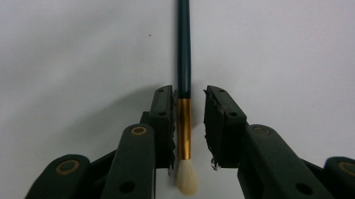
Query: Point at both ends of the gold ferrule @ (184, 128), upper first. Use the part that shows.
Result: (184, 99) and (184, 159)
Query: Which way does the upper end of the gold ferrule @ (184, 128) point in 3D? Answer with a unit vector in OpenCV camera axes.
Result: (-0.01, -1.00, -0.08)
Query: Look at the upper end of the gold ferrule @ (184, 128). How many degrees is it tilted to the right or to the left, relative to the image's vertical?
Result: 1 degree left
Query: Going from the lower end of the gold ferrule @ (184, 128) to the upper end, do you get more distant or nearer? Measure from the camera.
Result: nearer
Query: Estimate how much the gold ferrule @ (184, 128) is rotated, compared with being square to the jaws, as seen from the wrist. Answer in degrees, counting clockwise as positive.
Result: -1
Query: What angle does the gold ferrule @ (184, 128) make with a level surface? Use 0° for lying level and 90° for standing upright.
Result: 2 degrees
